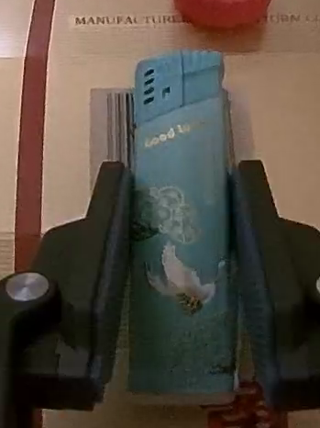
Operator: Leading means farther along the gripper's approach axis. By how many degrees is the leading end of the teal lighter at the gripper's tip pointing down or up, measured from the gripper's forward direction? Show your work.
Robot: Ends: upper <178, 50>; lower <182, 406>
Axis, lower to upper (right, down, forward): (0.01, -0.97, 0.26)
Fingers: (0.03, -0.55, 0.83)
Result: up by 41 degrees
